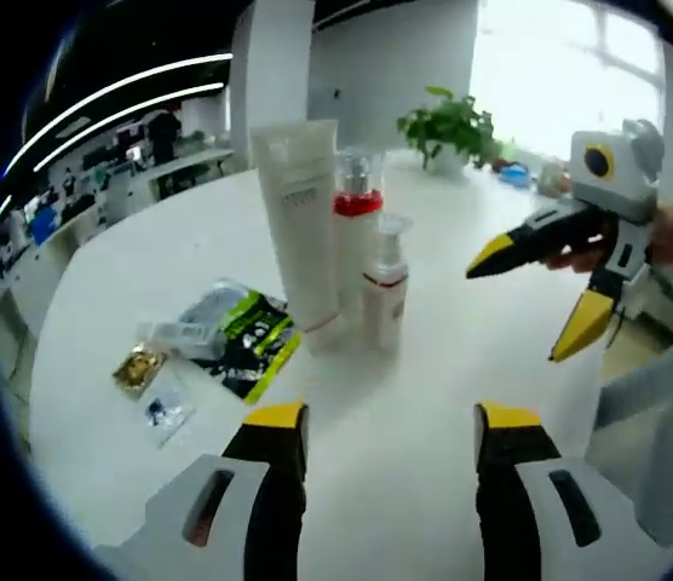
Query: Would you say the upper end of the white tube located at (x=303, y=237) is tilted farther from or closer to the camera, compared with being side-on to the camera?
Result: Closer
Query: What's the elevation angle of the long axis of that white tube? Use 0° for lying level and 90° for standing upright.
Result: 87 degrees
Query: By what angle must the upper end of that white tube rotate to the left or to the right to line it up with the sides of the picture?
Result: Turn it right by 6 degrees
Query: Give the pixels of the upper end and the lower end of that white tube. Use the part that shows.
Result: (x=297, y=123) and (x=321, y=350)
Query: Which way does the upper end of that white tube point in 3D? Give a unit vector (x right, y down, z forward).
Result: x=-0.07, y=-0.81, z=-0.59
